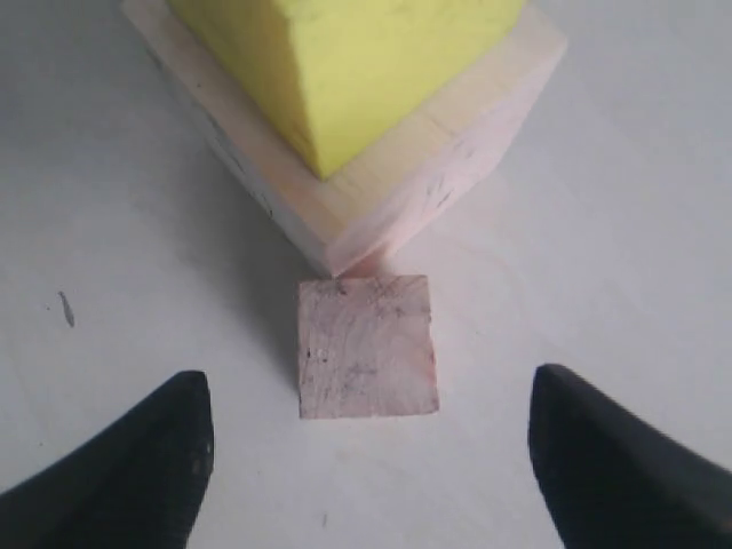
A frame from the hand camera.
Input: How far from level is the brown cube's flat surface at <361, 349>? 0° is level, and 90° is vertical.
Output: 1°
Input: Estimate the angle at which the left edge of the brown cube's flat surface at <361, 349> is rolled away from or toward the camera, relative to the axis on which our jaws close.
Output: Away by 4°
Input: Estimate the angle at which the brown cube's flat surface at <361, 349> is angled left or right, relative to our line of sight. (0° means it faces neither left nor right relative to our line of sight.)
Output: Left by 3°
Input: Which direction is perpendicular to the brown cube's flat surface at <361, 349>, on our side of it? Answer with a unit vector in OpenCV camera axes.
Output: x=-0.04, y=-0.19, z=-0.98
